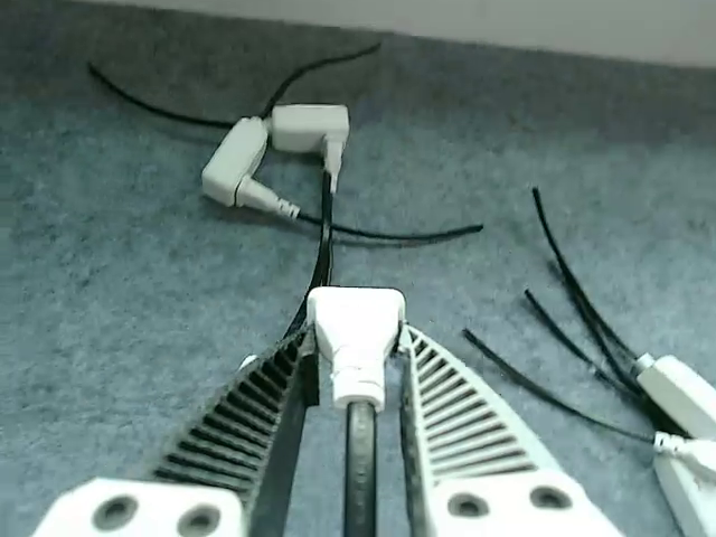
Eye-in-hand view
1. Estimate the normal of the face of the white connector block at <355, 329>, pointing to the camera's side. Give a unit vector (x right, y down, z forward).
[0.01, -0.76, -0.65]
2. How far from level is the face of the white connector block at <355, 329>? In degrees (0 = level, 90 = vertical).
25 deg
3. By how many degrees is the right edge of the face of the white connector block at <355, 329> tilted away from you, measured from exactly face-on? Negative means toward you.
0
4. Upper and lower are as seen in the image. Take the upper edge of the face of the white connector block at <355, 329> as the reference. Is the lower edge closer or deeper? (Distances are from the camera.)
Closer
